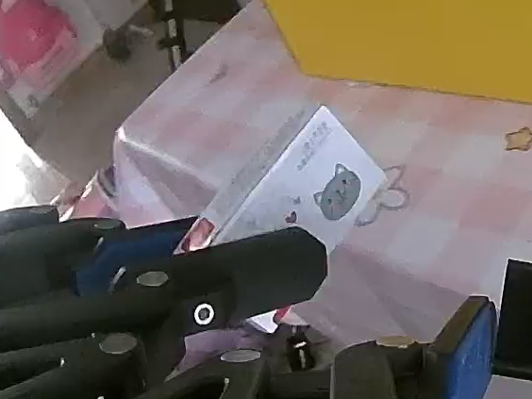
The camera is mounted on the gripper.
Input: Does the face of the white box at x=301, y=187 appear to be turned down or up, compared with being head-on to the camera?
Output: Down
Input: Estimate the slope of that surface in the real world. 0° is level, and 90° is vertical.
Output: 82 degrees
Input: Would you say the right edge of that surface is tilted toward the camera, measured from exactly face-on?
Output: Nope
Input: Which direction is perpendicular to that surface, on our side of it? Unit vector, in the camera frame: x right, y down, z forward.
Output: (0.49, 0.18, -0.86)
